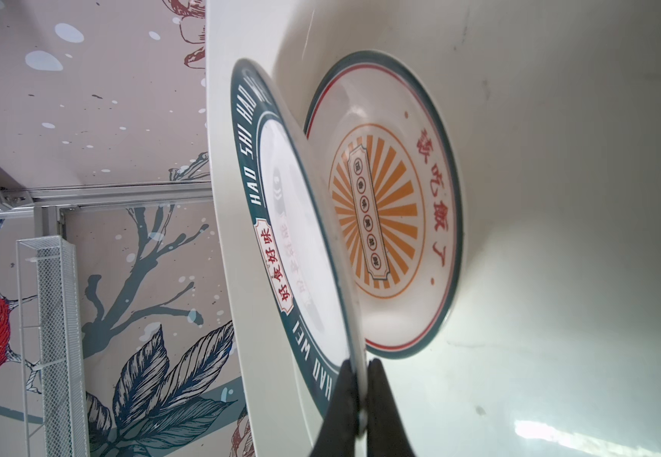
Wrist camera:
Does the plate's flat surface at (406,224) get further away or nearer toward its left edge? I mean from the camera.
Further away.

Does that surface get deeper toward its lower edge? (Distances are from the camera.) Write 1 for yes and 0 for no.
1

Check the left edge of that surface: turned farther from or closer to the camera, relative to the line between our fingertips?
Farther.

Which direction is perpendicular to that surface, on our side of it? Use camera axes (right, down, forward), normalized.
(-0.86, 0.17, -0.48)

